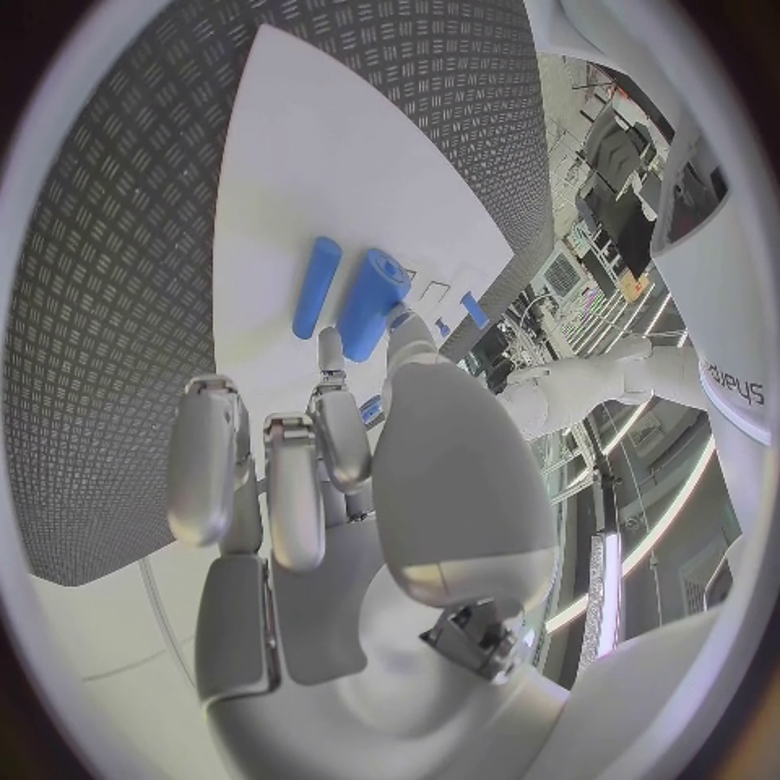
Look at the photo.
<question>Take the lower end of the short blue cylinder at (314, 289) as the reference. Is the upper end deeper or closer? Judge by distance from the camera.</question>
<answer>closer</answer>
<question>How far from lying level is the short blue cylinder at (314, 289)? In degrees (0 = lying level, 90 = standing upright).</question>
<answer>2 deg</answer>
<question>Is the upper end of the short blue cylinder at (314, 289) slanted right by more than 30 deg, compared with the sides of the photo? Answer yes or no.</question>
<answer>no</answer>
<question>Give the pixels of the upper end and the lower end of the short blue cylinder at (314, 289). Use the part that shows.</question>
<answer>(331, 240) and (300, 338)</answer>
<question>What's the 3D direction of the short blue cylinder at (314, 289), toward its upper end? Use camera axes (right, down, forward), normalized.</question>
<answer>(0.52, -0.55, -0.66)</answer>
